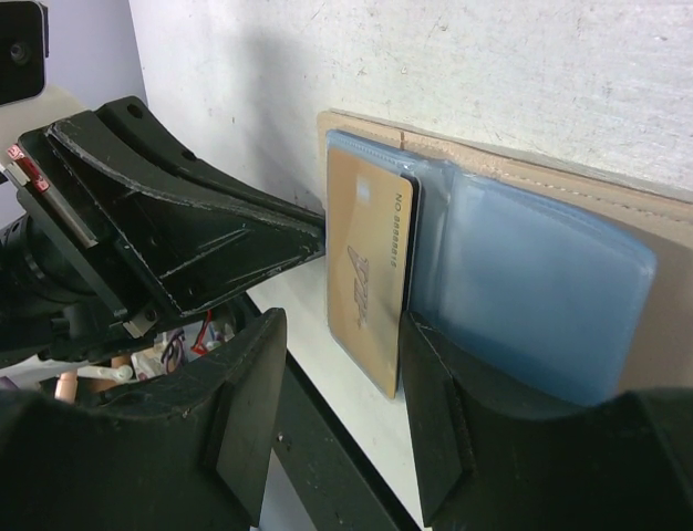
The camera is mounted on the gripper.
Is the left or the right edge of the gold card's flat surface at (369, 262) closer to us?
Right
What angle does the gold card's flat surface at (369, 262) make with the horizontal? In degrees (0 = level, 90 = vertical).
1 degree
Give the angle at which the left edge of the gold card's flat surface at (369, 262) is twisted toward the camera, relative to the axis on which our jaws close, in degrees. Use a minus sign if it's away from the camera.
-59
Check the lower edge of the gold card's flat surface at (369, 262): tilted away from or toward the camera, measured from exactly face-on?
Away
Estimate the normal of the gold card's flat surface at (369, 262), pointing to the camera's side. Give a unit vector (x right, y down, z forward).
(-0.86, 0.23, -0.45)
